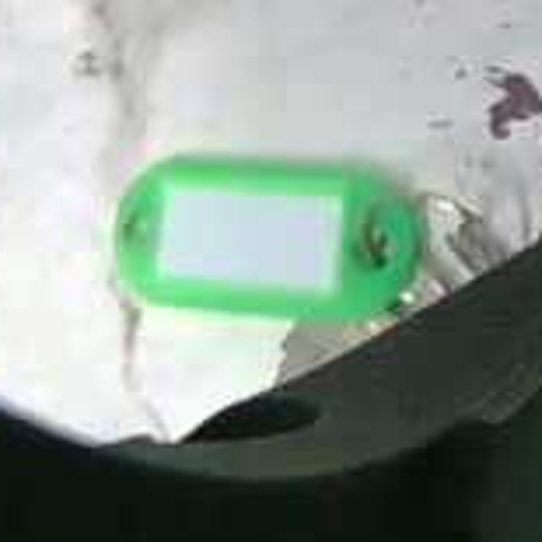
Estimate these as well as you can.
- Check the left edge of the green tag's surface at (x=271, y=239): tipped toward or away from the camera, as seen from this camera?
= away from the camera
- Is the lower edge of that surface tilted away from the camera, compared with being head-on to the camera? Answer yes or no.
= yes
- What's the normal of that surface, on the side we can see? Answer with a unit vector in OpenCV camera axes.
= x=-0.52, y=0.20, z=-0.83
